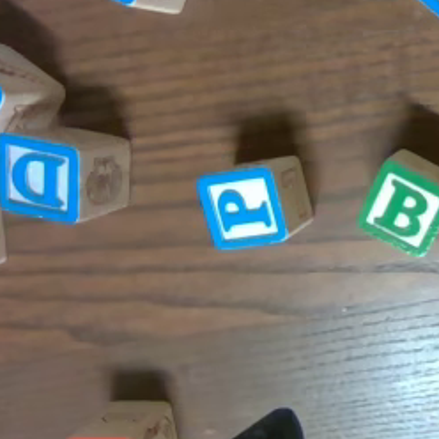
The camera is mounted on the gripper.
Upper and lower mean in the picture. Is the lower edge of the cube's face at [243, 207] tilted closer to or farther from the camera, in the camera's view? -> Farther
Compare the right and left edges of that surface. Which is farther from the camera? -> Left
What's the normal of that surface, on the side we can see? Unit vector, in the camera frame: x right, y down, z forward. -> [-0.45, 0.25, -0.86]
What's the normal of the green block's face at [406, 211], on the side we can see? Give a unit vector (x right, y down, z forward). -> [-0.45, 0.25, -0.86]
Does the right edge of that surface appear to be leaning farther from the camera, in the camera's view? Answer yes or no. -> No
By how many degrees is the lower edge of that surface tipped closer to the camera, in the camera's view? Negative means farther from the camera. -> -14
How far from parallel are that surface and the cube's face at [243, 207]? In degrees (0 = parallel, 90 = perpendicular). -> 0°
